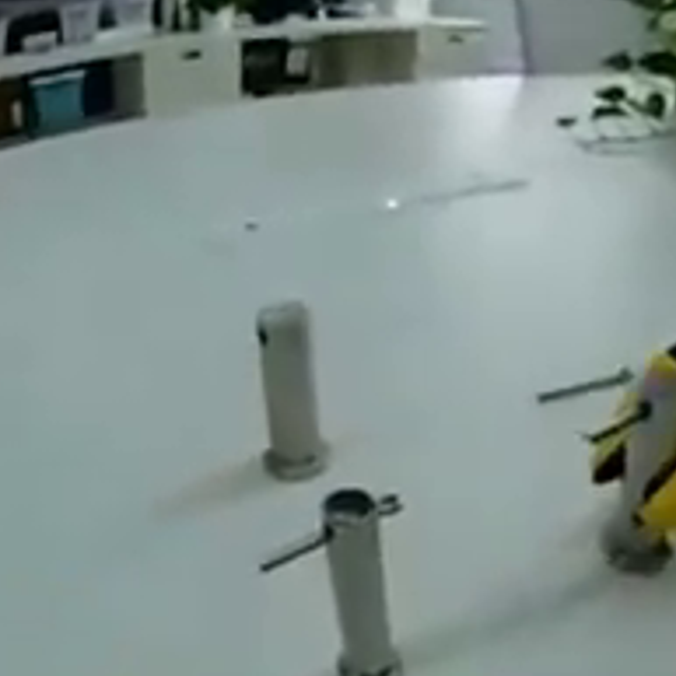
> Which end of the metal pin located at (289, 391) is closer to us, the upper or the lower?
the upper end
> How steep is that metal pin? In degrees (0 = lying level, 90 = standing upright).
89 deg
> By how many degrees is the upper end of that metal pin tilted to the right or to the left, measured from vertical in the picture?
to the left by 5 deg
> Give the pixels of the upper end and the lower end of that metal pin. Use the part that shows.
(282, 304) and (298, 478)
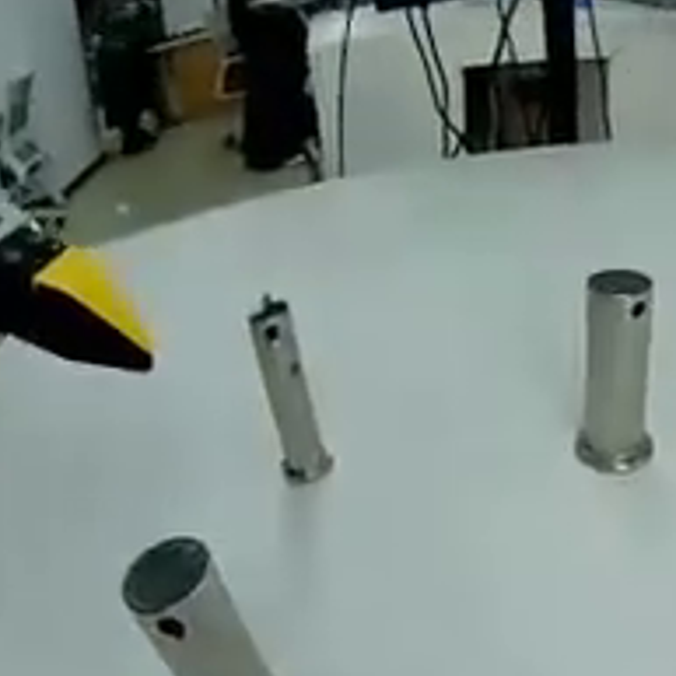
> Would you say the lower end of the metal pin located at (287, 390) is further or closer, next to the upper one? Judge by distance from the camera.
further
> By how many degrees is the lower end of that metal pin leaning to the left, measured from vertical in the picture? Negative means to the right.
-15
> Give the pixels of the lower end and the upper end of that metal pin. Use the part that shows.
(312, 481) and (264, 299)
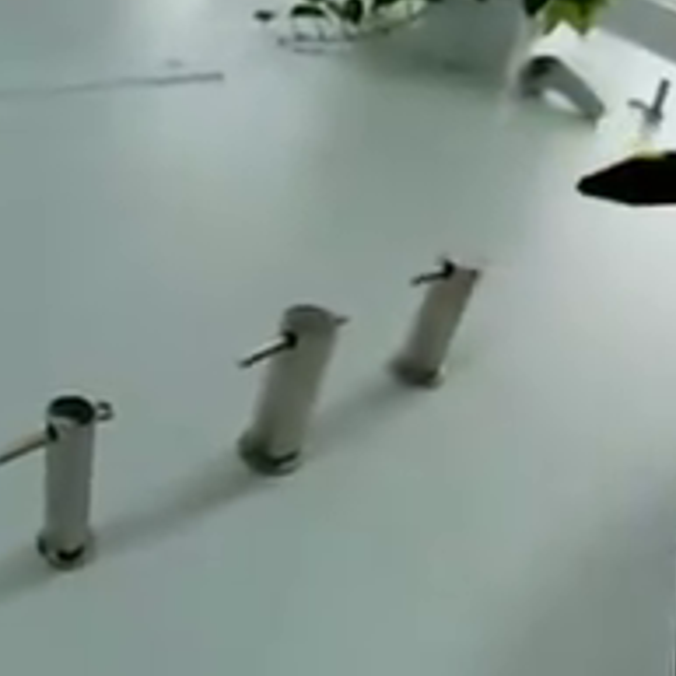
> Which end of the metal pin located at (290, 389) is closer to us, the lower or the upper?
the upper end
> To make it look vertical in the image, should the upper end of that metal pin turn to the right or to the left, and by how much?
turn it to the left by 17 deg
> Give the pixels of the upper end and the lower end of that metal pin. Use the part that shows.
(315, 305) and (264, 472)
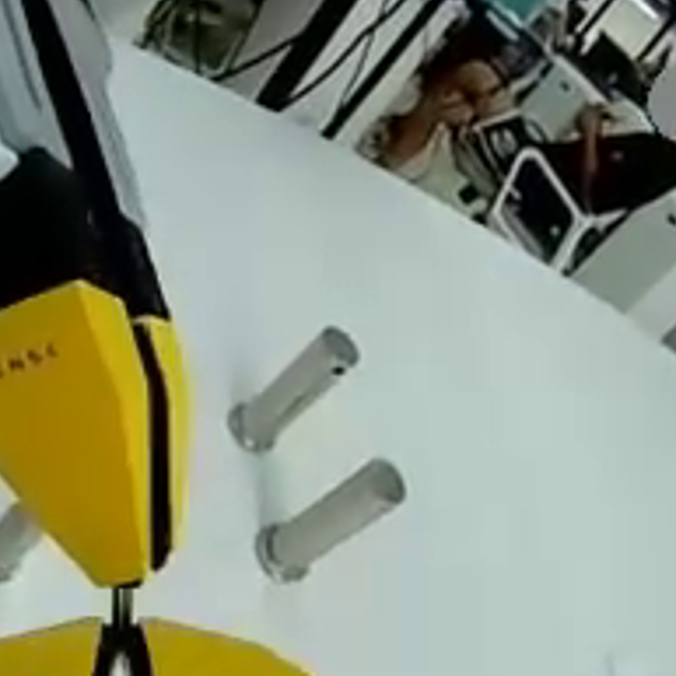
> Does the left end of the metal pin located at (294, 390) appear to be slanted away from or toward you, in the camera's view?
away from me
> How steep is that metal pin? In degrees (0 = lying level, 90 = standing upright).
89 deg
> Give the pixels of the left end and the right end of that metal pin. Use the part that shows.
(238, 440) and (349, 338)
